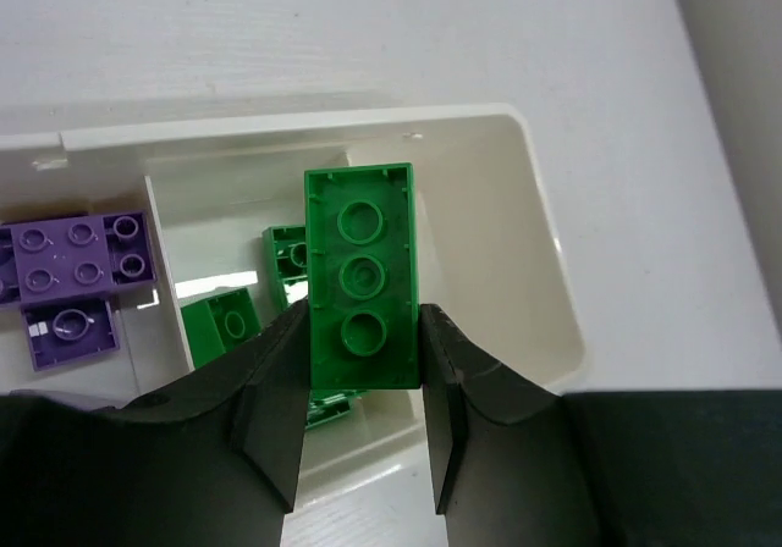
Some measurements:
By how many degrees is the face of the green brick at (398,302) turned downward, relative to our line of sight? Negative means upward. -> -1
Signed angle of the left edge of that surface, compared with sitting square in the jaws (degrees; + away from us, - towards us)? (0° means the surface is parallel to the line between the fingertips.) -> 5
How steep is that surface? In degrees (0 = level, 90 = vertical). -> 32 degrees.
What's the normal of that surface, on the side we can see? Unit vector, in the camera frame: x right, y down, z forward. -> (-0.10, -0.09, -0.99)
